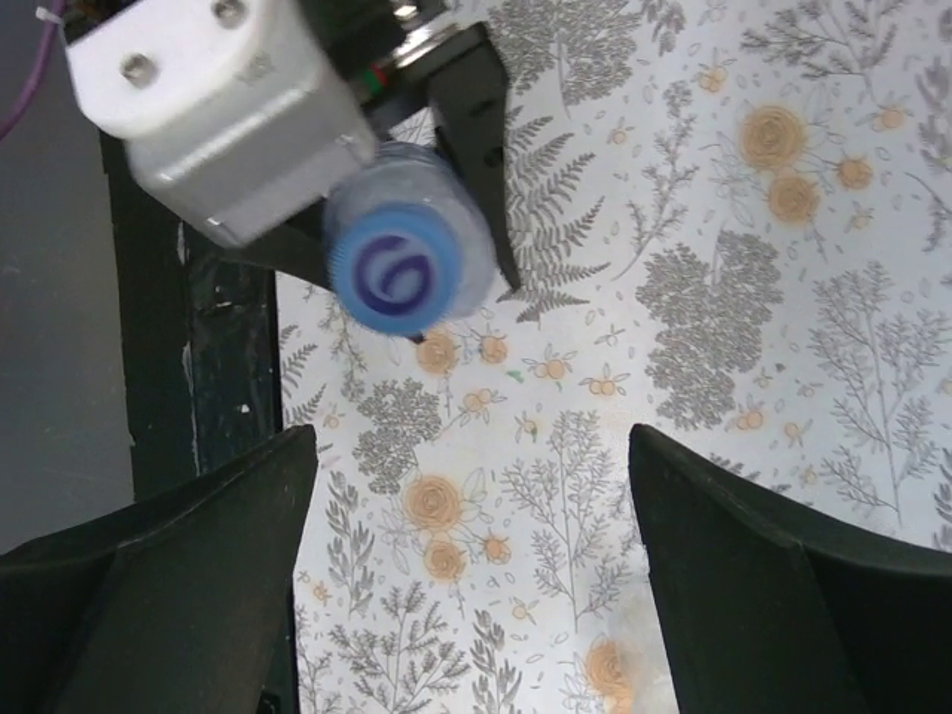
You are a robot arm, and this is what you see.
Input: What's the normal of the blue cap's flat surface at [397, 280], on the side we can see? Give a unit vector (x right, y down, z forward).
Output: x=0.02, y=0.36, z=-0.93
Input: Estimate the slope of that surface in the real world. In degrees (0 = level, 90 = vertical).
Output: 20°
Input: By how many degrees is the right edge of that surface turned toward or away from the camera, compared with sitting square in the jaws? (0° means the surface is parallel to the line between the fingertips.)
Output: 2° away
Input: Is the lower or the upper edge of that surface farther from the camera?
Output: Lower
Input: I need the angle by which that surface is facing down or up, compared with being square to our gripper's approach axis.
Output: 28° up
